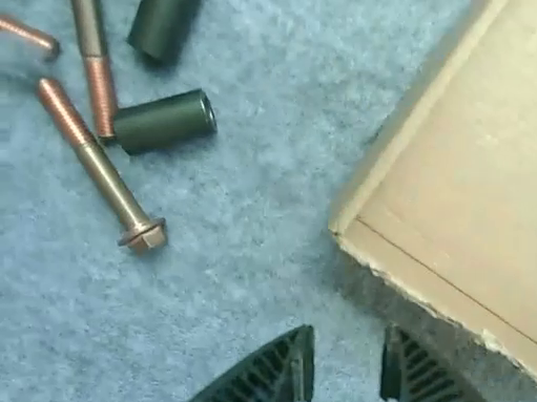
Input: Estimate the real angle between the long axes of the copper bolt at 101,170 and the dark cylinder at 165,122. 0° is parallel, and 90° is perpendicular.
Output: 76 deg
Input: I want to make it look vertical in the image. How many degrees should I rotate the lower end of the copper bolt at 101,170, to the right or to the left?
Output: turn it 33 deg left
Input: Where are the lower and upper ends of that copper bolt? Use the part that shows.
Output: 154,250 and 41,78
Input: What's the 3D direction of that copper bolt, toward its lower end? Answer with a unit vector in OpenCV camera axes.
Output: [0.52, 0.86, -0.04]
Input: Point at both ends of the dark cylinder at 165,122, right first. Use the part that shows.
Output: 212,109 and 115,137
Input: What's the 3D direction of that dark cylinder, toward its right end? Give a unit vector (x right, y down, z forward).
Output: [0.95, -0.29, -0.12]
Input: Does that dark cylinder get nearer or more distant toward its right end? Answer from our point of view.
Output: nearer
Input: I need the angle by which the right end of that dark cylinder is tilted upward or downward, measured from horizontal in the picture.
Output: 16 deg up
